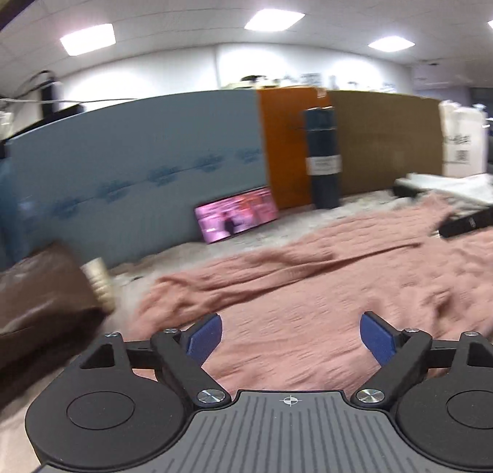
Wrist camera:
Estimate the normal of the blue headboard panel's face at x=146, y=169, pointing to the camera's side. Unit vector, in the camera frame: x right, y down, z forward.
x=0.52, y=0.17, z=-0.84
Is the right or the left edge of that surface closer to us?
The left edge.
